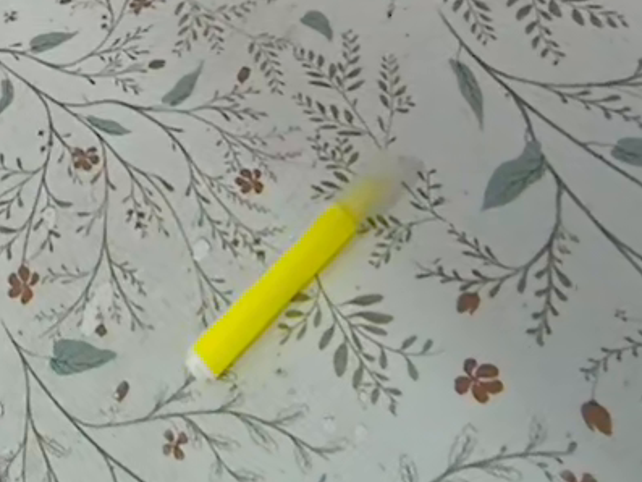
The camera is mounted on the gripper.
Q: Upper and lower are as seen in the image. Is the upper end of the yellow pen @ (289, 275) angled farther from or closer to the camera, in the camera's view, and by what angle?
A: Farther from the camera by 18 degrees
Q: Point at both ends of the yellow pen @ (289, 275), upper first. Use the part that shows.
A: (386, 174) and (194, 376)
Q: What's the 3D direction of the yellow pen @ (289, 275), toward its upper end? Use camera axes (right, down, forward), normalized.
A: x=0.66, y=-0.67, z=0.33
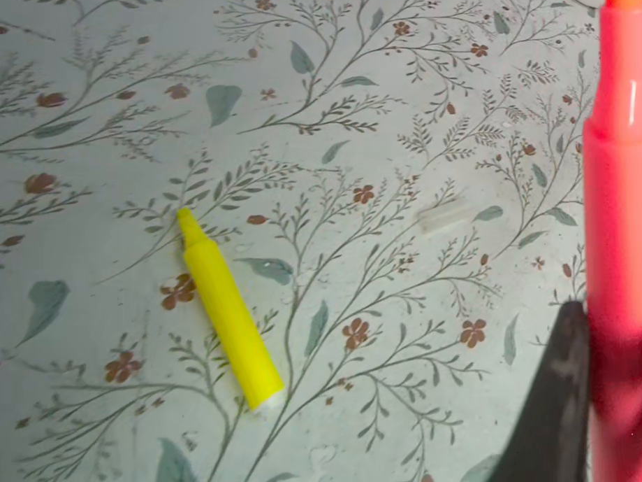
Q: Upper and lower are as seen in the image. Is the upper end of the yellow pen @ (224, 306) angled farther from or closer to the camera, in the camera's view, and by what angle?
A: Farther from the camera by 18 degrees
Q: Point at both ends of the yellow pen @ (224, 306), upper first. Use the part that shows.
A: (179, 209) and (270, 404)
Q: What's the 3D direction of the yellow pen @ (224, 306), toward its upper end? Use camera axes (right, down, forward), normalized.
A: x=-0.47, y=-0.82, z=0.32
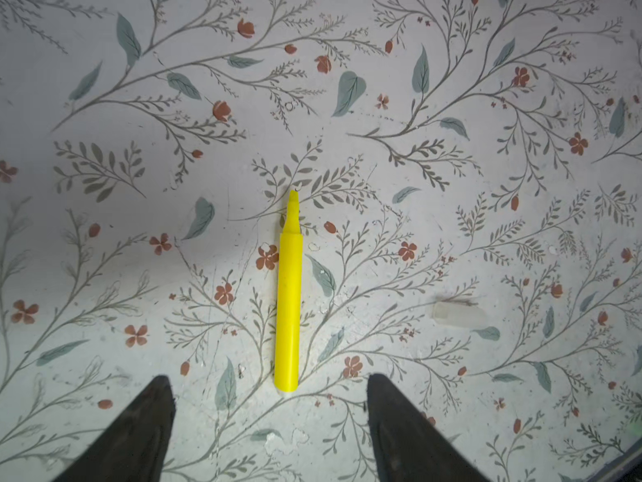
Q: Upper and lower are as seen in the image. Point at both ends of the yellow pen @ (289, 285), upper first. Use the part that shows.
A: (292, 190) and (285, 392)
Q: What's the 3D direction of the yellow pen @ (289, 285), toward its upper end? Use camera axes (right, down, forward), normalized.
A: x=0.03, y=-1.00, z=0.00
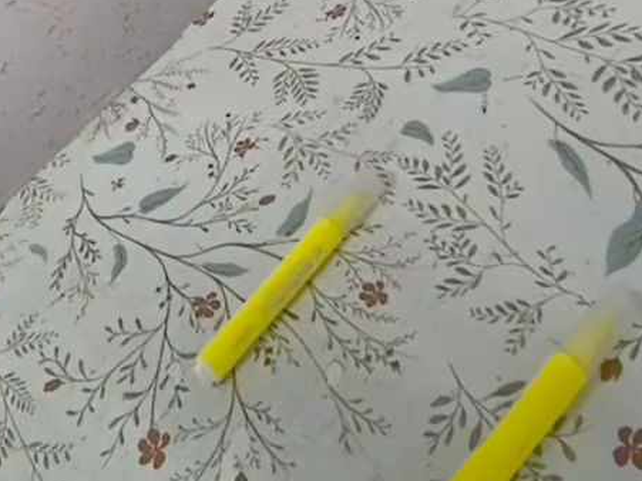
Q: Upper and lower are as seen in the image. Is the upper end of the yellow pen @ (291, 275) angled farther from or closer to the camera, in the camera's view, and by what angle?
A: Farther from the camera by 17 degrees
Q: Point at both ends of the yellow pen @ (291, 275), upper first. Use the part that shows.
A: (373, 181) and (209, 371)
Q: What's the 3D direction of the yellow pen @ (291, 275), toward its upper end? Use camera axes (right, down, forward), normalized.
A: x=0.64, y=-0.69, z=0.33
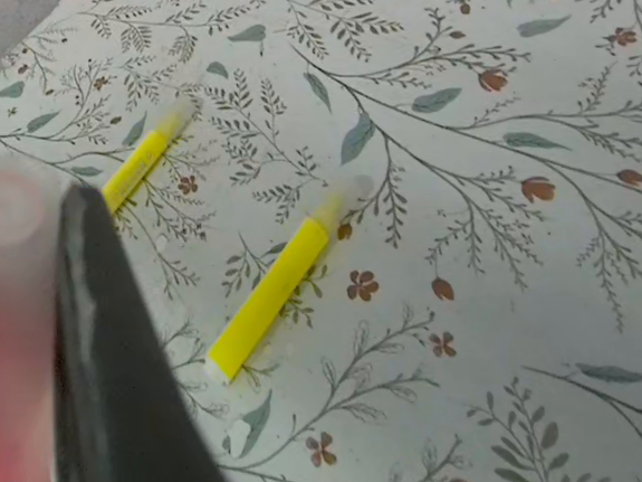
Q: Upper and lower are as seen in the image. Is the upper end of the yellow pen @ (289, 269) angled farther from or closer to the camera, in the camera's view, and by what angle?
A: Farther from the camera by 19 degrees
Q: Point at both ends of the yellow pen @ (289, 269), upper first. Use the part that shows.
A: (358, 173) and (218, 371)
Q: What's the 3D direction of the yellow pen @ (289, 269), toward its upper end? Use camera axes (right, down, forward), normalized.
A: x=0.59, y=-0.72, z=0.36
